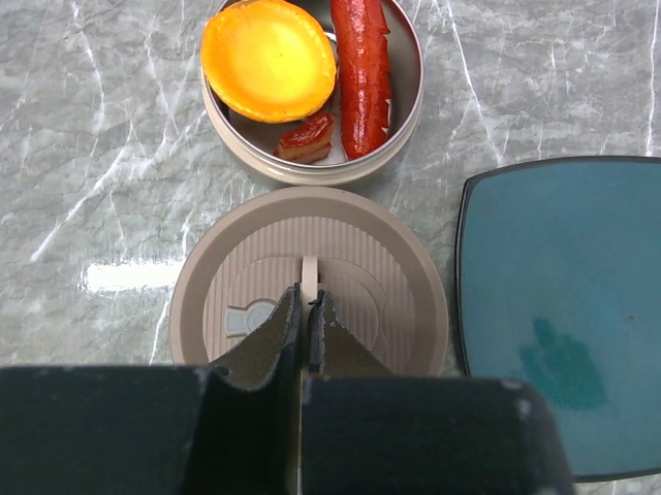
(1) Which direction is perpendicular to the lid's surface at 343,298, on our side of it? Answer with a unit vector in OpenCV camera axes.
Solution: x=0.13, y=-0.15, z=-0.98
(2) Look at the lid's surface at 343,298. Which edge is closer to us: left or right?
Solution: the left edge
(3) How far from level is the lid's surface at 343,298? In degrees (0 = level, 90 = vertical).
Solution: 2 deg
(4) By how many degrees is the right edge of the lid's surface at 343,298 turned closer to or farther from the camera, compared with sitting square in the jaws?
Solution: 8 deg farther from the camera
